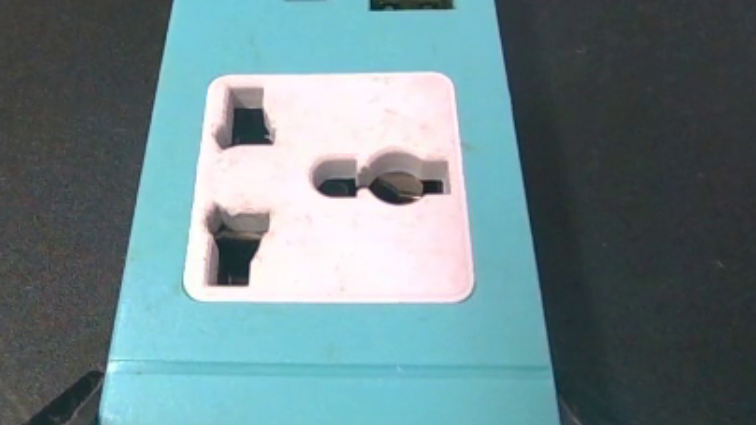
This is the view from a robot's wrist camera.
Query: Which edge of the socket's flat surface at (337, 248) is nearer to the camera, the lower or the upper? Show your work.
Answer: Normal (right, down, forward): x=0.03, y=-0.50, z=-0.87
Result: lower
